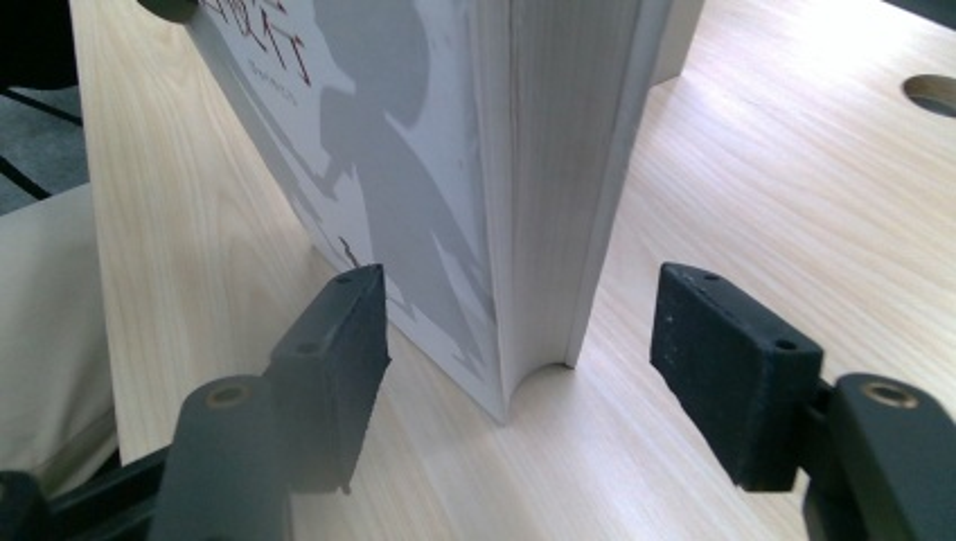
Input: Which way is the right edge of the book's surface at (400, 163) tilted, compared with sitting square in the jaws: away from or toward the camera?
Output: toward
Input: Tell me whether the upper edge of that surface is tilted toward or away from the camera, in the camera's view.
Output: toward
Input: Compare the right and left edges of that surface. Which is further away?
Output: left
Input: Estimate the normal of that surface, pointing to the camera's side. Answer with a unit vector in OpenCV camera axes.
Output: [-0.69, 0.59, -0.43]
